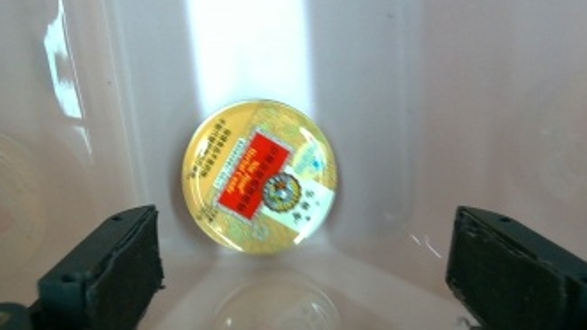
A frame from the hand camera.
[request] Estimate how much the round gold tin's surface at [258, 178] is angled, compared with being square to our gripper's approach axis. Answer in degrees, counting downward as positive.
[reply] -7
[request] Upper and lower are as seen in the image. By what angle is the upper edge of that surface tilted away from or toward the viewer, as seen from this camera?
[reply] 7 degrees toward the viewer.
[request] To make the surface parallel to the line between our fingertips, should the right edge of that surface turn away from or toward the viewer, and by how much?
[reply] Turn it 4 degrees toward the viewer.
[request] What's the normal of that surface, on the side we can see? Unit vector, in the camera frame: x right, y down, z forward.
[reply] x=0.13, y=0.09, z=-0.99
